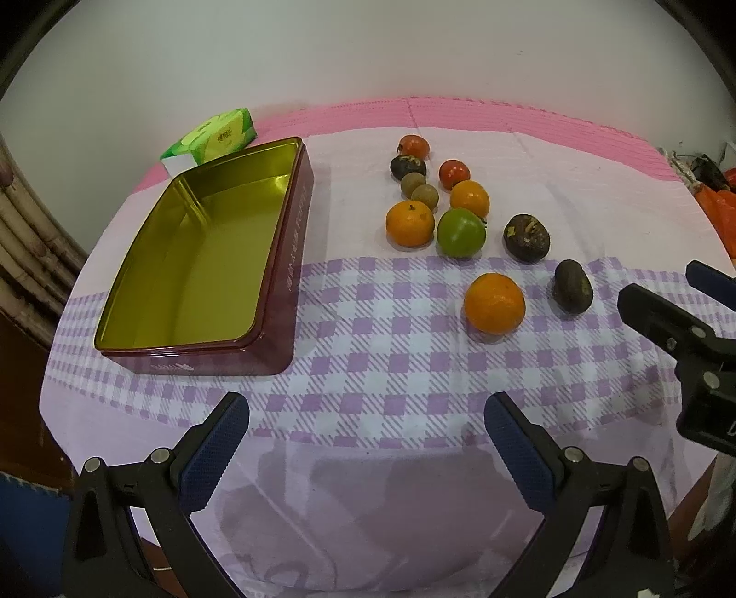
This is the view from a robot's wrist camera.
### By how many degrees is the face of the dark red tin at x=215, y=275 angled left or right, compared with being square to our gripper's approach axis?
Left by 8 degrees.

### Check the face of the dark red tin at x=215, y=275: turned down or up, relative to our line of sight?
Up.

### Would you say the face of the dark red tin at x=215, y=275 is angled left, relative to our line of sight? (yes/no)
Yes.

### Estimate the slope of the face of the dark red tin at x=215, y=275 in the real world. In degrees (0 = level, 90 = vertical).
1 degree.

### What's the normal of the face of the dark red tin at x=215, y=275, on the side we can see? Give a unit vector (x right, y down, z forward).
x=-0.09, y=-0.52, z=-0.85

